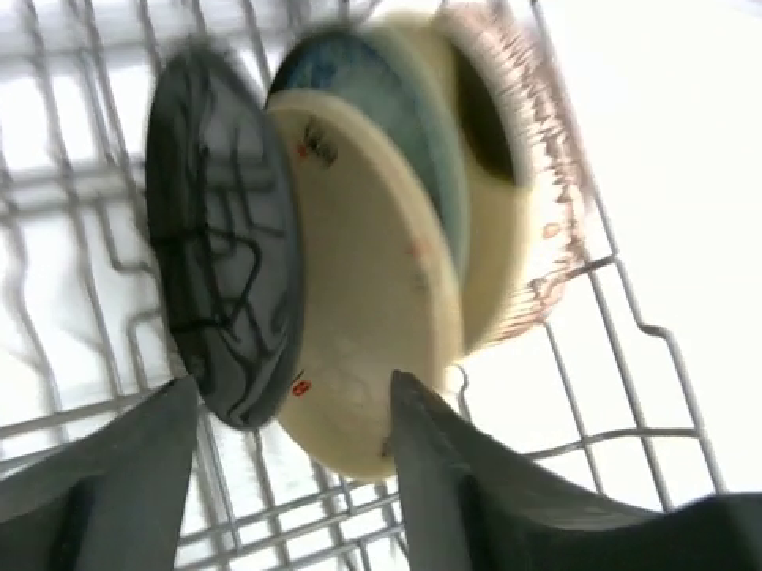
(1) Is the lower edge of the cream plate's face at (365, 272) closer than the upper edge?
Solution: No.
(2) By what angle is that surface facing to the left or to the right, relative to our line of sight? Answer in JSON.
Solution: {"direction": "left", "degrees": 54}
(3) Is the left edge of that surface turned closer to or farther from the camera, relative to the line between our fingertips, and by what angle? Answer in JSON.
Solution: {"direction": "farther", "degrees": 56}
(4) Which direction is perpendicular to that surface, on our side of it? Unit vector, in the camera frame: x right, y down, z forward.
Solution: (-0.77, 0.23, -0.59)
